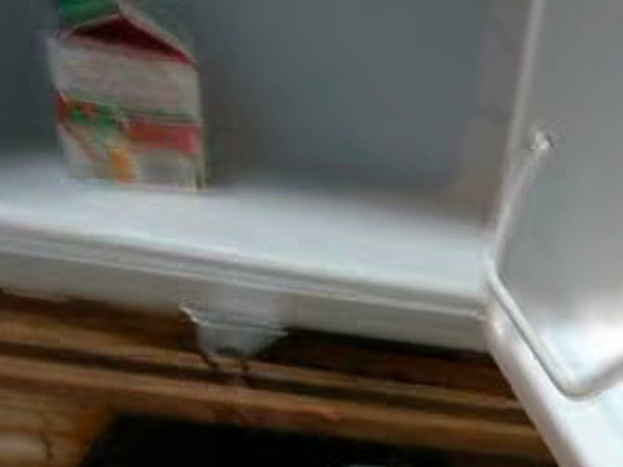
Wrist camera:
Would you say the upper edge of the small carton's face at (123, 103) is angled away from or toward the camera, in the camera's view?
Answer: Toward.
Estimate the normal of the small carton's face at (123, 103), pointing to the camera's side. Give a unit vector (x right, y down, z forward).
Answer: [0.03, 0.34, -0.94]
